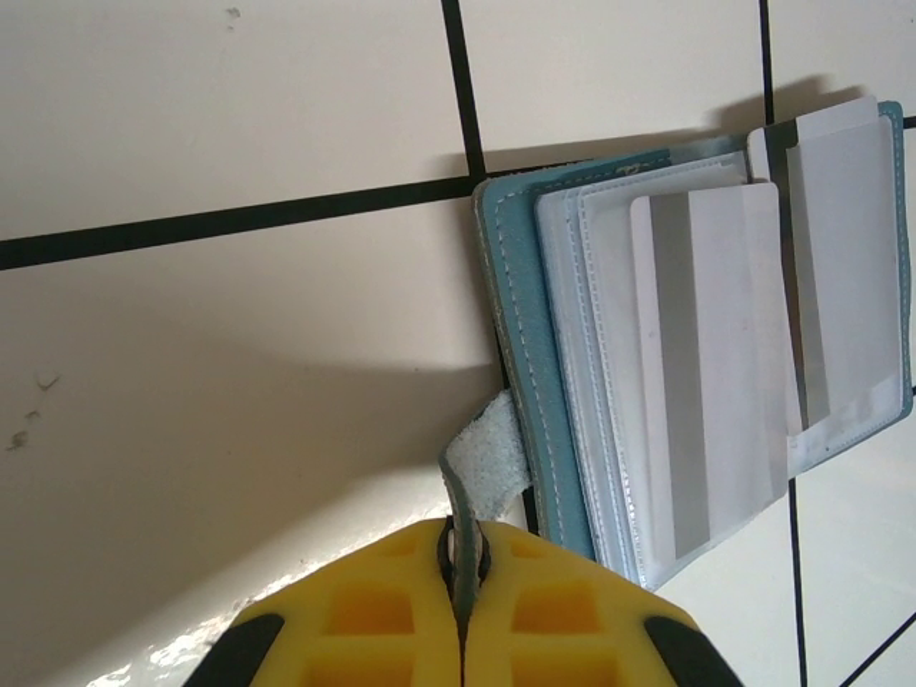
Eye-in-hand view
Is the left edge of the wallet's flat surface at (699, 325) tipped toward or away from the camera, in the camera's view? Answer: Toward.
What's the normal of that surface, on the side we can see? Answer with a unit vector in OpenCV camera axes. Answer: [0.49, 0.09, -0.87]
